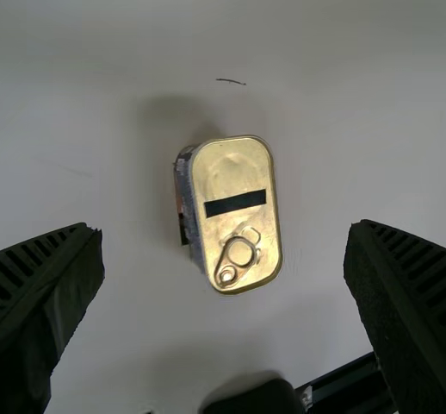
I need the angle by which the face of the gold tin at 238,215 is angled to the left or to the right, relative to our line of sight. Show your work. Normal (right, down, forward): x=0.38, y=0.13, z=-0.92
Result: Right by 25°.
